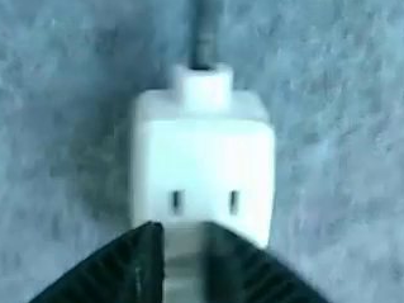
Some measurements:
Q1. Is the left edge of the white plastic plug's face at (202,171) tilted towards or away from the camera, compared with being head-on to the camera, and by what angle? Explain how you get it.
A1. Normal (right, down, forward): (0.00, 0.38, -0.93)
Result: 0 deg.

